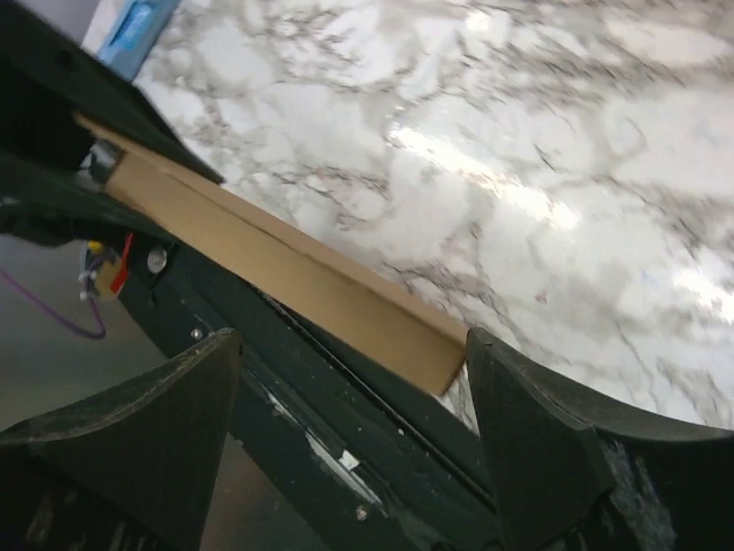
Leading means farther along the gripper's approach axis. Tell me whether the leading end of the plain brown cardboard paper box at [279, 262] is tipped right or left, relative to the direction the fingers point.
Left

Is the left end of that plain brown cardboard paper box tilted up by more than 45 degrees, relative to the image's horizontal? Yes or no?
No

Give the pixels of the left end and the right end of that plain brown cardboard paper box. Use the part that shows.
[66, 135] and [460, 368]

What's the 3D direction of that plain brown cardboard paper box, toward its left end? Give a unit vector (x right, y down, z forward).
x=-0.86, y=-0.51, z=0.04

